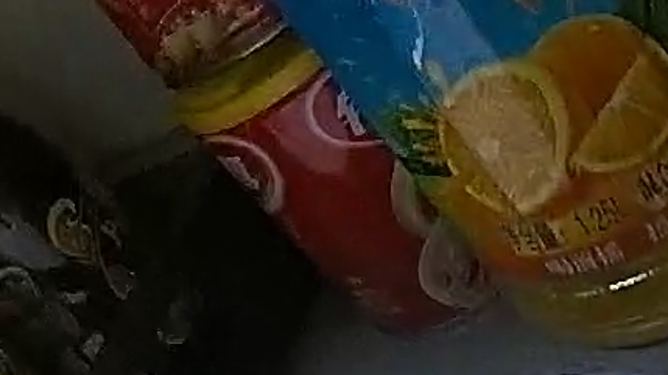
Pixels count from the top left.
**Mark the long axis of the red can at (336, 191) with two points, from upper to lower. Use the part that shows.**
(222, 52) and (452, 330)

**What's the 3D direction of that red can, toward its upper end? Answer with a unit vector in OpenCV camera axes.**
x=-0.58, y=-0.69, z=-0.44

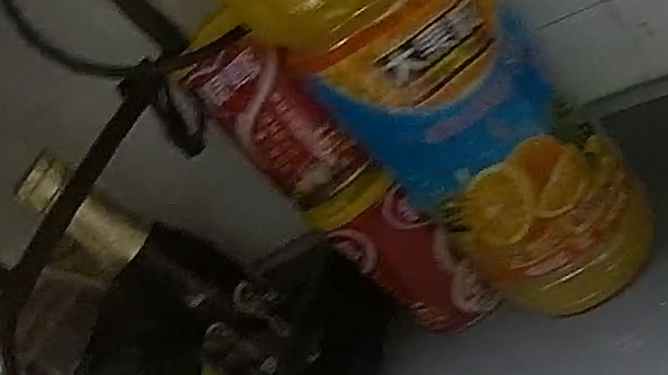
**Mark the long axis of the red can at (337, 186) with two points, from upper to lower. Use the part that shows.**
(206, 47) and (472, 327)

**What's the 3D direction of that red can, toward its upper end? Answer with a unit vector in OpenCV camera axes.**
x=-0.67, y=-0.70, z=-0.22

